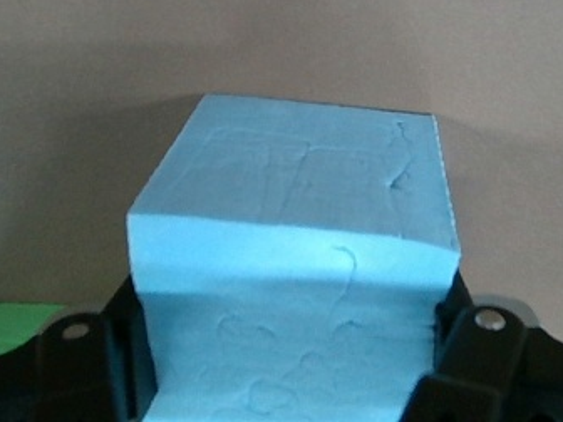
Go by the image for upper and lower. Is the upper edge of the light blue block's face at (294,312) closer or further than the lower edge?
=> Closer
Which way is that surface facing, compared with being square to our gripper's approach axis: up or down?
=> Down
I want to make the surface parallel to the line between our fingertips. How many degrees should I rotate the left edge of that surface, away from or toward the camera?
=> 0°
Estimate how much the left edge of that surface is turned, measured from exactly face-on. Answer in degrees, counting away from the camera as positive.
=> 4
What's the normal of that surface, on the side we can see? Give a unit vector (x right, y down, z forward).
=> x=-0.07, y=0.55, z=-0.83
